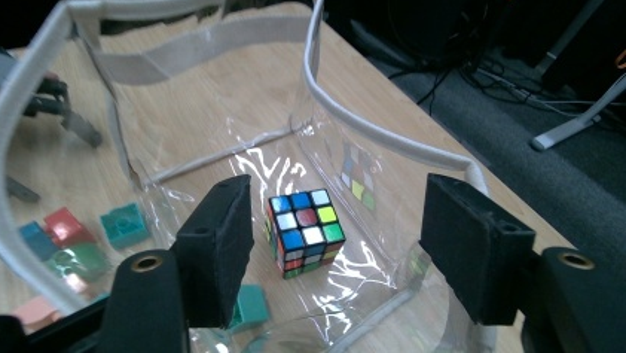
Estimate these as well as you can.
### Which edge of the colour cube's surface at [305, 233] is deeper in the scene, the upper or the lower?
upper

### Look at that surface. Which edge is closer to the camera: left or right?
left

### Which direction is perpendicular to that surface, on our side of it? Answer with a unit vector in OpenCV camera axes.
x=0.15, y=-0.59, z=-0.79

